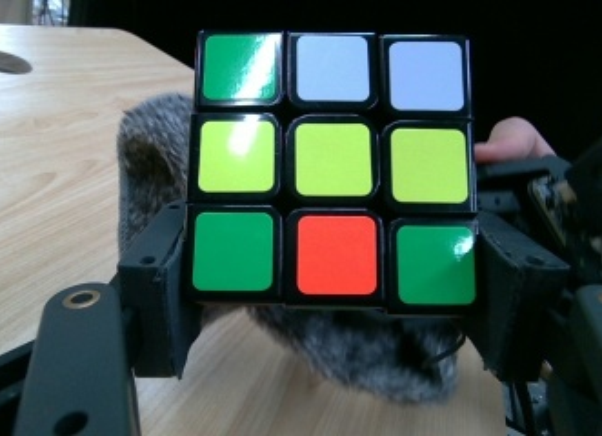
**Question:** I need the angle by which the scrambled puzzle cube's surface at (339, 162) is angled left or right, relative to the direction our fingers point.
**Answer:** 2° left

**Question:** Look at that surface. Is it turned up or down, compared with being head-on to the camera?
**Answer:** up

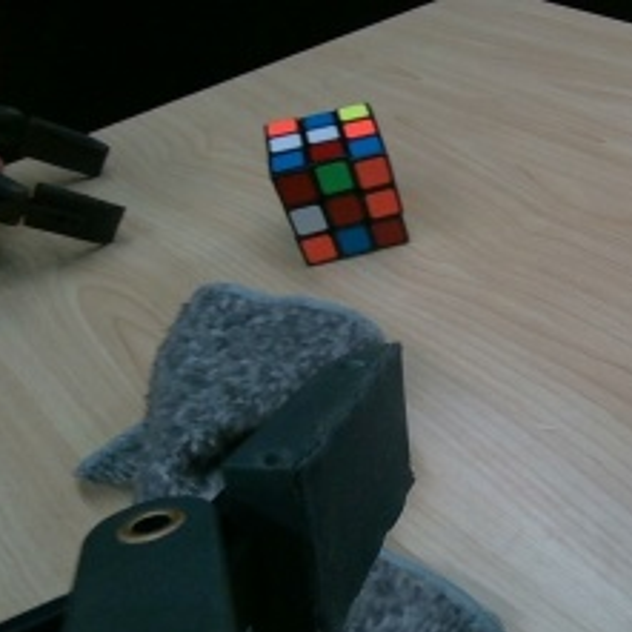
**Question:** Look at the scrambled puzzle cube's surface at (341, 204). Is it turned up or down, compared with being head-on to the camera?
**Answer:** down

